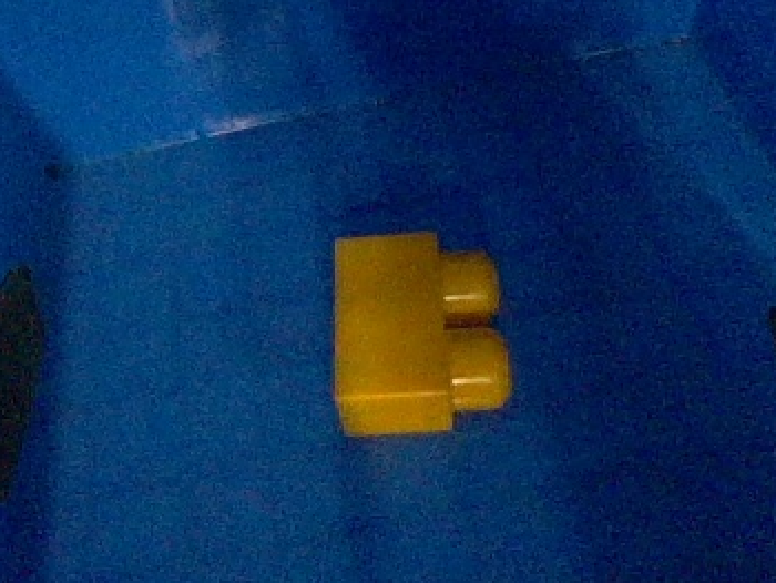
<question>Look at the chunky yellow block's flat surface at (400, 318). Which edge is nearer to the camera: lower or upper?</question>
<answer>The lower edge.</answer>
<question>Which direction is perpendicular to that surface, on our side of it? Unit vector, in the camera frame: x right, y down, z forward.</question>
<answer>[-0.03, -0.51, -0.86]</answer>
